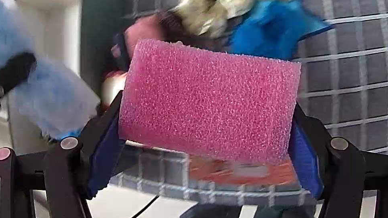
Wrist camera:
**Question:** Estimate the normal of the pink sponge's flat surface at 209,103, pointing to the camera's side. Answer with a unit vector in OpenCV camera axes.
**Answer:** (-0.11, 0.05, -0.99)

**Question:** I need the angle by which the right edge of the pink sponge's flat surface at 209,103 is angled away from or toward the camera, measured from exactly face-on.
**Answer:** 3 degrees toward

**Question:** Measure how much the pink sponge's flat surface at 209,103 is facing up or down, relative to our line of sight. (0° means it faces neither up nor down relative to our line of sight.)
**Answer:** 2 degrees down

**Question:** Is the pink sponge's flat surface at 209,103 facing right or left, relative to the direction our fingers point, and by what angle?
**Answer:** 5 degrees left

